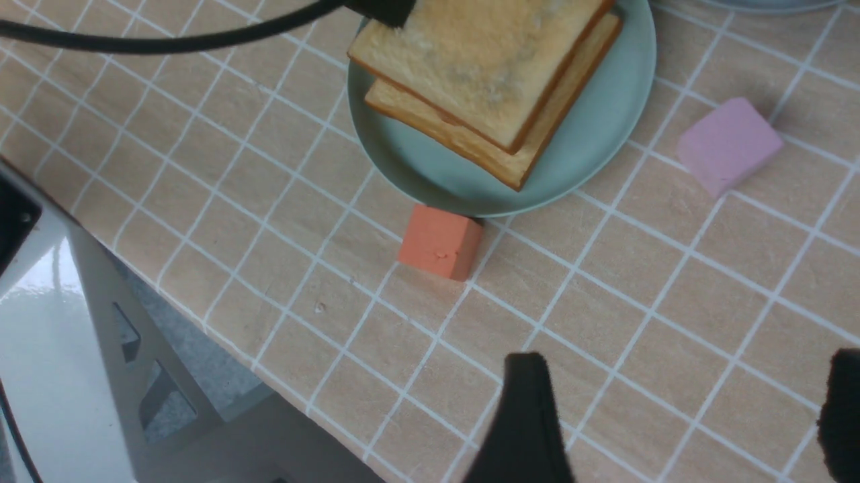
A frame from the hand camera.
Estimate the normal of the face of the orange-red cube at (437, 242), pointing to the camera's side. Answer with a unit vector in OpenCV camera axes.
x=-0.29, y=-0.11, z=-0.95

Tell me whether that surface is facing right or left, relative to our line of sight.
Left.

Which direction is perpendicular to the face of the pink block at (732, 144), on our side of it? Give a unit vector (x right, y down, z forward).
x=-0.30, y=-0.16, z=-0.94

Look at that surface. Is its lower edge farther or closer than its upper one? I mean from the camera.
Closer.

